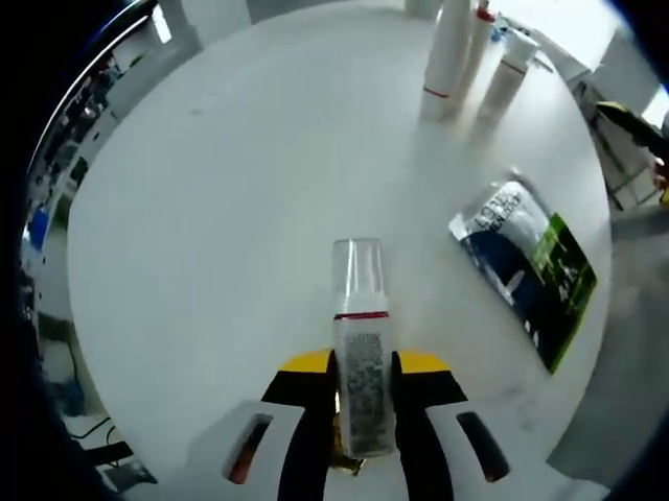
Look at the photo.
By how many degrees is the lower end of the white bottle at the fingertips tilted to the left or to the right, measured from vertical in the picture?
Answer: Right by 3 deg.
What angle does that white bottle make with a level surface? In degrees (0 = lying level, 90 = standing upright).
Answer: 6 deg.
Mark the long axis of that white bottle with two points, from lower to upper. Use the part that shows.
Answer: column 367, row 457 and column 357, row 239
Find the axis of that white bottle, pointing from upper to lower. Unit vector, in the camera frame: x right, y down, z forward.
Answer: x=0.00, y=0.91, z=-0.41
